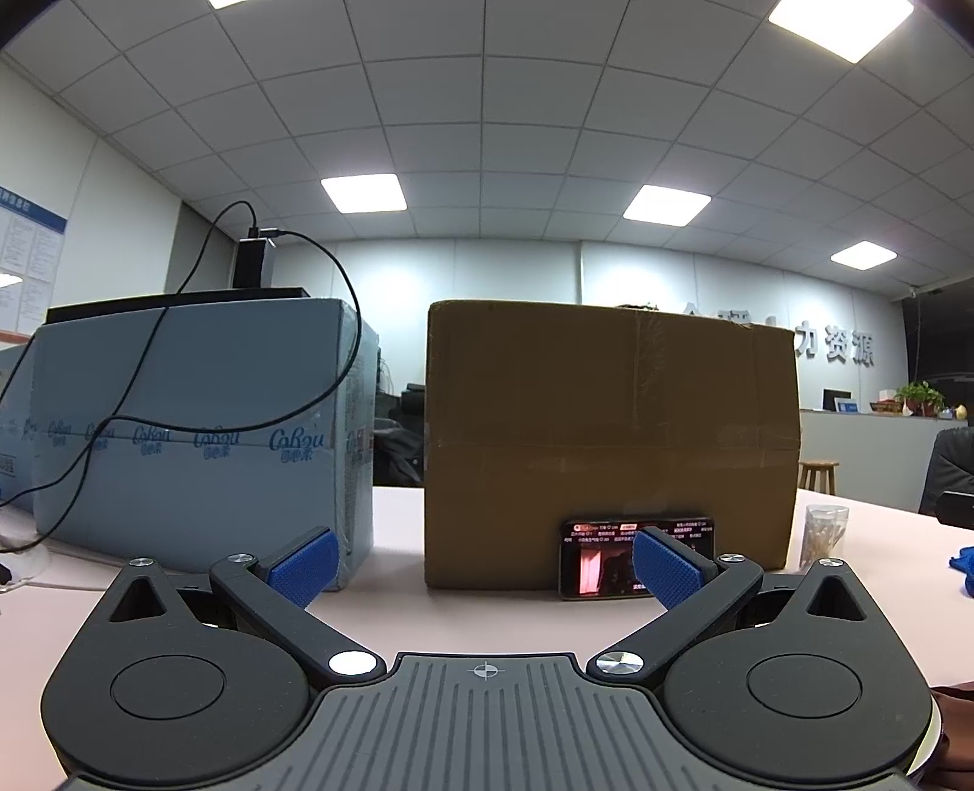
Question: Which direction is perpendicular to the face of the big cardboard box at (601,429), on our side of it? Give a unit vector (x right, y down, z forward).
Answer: (0.02, -0.07, -1.00)

